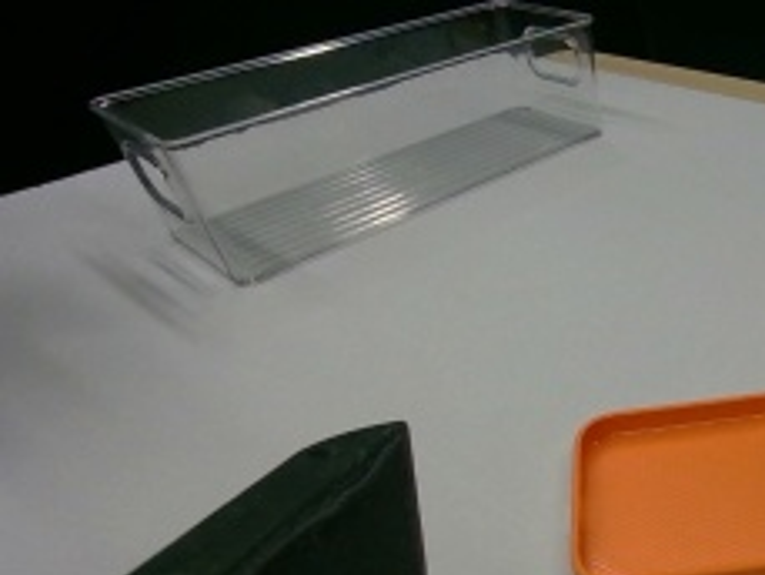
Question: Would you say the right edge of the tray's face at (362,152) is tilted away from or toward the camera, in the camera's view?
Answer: away

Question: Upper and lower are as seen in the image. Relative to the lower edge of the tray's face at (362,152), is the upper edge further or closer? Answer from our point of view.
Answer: closer

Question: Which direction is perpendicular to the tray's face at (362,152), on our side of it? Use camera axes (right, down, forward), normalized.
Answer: x=0.51, y=0.34, z=-0.79

